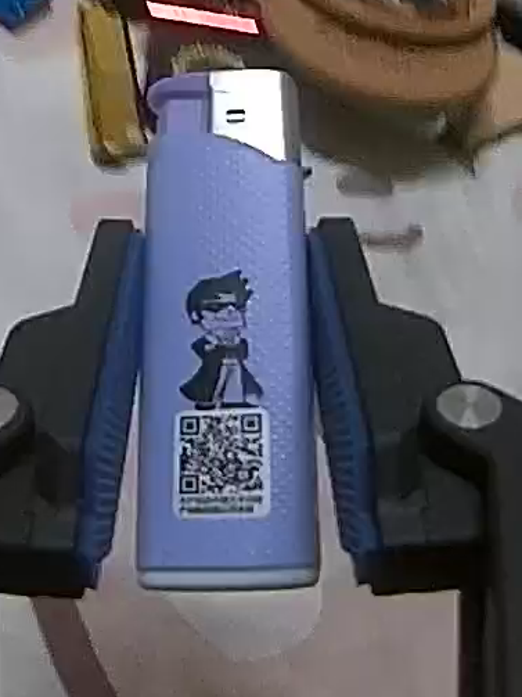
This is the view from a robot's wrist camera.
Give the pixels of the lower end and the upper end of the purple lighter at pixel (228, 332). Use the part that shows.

(226, 589) and (230, 71)

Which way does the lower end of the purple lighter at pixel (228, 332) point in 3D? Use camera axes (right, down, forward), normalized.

(0.01, 0.95, -0.32)

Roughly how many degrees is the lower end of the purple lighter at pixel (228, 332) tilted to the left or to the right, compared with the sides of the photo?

0°.

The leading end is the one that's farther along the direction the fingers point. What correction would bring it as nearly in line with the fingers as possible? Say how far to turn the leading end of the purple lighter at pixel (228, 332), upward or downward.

Turn it down by 35°.

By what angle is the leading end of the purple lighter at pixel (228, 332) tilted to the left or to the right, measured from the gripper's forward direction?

Right by 1°.

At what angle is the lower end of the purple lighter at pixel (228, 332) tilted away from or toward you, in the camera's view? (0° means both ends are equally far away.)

Toward by 22°.

